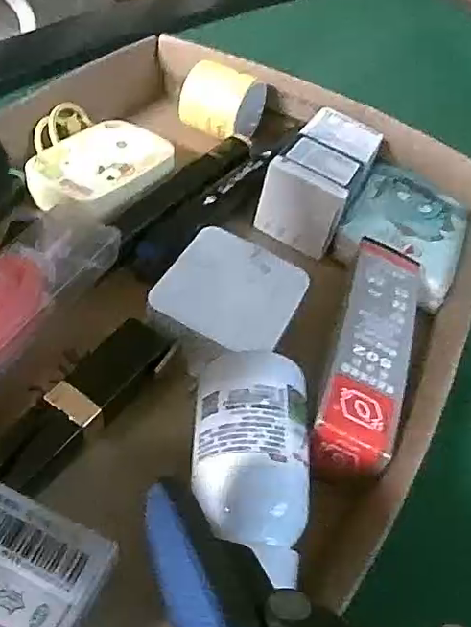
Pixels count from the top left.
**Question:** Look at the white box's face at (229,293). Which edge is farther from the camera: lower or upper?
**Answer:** the upper edge

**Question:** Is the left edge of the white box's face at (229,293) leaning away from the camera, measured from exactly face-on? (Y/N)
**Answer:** N

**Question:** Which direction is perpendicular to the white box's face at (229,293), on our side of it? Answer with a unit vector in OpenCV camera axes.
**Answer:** x=0.20, y=-0.64, z=-0.74

